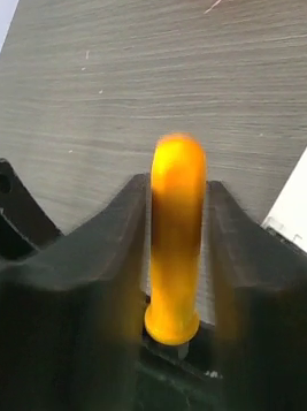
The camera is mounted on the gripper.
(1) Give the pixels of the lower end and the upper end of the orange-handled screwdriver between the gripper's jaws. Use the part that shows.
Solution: (174, 345) and (179, 134)
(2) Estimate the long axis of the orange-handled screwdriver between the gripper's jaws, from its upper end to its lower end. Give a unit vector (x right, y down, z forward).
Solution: [0.01, 0.82, 0.57]
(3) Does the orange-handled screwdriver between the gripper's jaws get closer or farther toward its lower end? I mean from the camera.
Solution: farther
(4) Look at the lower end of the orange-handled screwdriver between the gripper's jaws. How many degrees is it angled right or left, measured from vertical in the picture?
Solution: 1° left
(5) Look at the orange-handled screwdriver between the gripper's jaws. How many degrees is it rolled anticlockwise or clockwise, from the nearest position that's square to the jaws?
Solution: 1° clockwise
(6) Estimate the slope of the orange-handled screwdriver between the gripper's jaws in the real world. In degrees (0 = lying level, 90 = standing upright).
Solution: 34°
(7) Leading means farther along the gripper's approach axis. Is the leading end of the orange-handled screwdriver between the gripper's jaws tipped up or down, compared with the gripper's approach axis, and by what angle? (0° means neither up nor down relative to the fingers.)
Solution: 66° up
